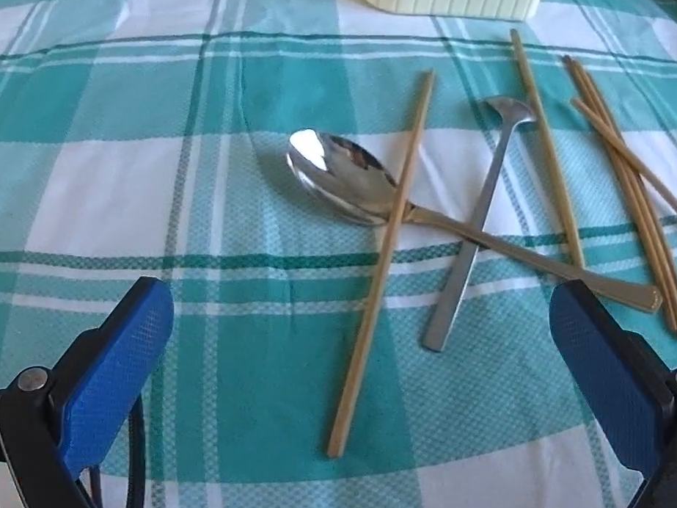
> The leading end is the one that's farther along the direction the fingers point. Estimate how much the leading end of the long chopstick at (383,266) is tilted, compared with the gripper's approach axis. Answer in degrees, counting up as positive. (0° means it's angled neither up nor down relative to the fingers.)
32
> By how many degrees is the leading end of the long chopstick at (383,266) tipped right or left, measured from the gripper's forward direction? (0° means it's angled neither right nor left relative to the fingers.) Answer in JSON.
{"direction": "right", "degrees": 17}
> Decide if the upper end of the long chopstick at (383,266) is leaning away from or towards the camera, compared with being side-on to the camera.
away
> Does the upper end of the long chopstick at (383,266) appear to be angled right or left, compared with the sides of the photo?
right
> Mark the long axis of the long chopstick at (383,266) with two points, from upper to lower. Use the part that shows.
(430,70) and (330,458)
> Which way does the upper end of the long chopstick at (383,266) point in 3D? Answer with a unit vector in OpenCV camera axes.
x=0.27, y=-0.83, z=0.48
